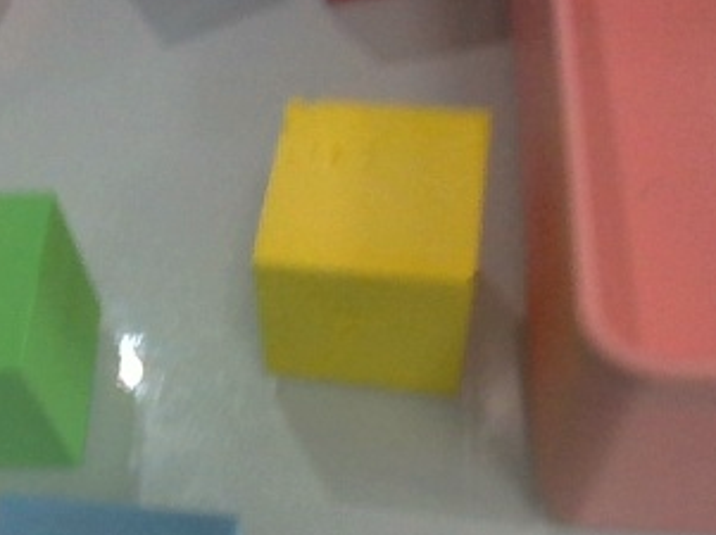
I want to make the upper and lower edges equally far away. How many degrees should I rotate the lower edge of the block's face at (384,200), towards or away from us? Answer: turn it 40 degrees away from us
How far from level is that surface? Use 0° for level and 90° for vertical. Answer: 0 degrees
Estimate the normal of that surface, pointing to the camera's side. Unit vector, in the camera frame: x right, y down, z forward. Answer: (0.01, -0.58, -0.81)
